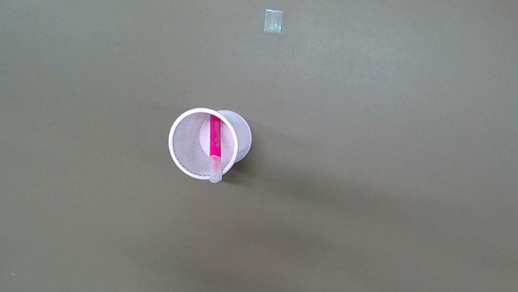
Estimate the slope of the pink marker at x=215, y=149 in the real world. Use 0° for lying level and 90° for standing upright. 52 degrees.
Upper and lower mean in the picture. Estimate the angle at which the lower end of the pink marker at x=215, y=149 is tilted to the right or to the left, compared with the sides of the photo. 0 degrees.
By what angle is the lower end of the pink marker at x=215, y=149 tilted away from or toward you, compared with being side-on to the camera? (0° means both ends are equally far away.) 49 degrees toward me.
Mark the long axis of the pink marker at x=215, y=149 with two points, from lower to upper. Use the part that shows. x=215, y=182 and x=215, y=115
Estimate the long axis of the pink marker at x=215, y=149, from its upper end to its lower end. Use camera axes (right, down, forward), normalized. x=0.08, y=0.66, z=-0.75
